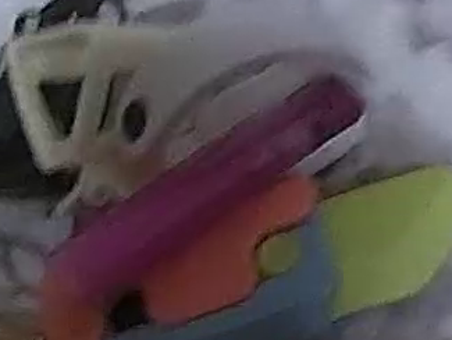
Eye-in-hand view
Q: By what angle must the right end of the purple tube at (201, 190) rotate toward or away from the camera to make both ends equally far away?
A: Turn it toward the camera by 7 deg
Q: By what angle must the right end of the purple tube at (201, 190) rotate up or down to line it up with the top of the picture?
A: Turn it down by 35 deg
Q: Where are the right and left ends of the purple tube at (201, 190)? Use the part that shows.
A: (355, 87) and (50, 297)
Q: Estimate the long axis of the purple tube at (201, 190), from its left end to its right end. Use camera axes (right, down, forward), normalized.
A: x=0.82, y=-0.55, z=0.15
